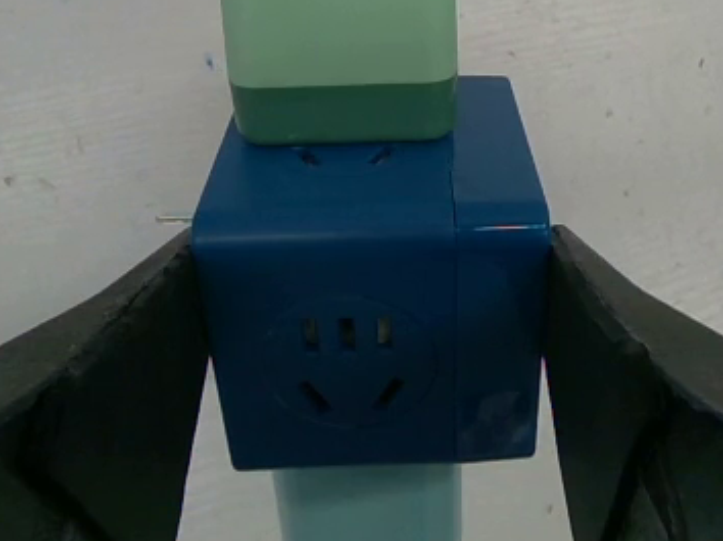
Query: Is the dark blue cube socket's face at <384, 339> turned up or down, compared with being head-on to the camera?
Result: Down
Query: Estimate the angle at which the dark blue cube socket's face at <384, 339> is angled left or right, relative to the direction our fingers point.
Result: Right by 3°
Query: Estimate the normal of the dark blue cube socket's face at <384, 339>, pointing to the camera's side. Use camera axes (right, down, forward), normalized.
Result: x=-0.02, y=0.53, z=-0.84
